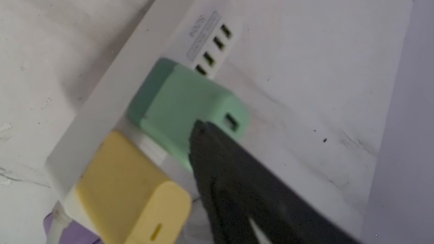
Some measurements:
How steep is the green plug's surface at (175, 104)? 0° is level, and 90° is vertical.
81 degrees

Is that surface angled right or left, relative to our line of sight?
left

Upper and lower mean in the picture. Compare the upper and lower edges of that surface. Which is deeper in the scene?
upper

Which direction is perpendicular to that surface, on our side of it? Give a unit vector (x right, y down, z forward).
x=-0.23, y=-0.26, z=-0.94

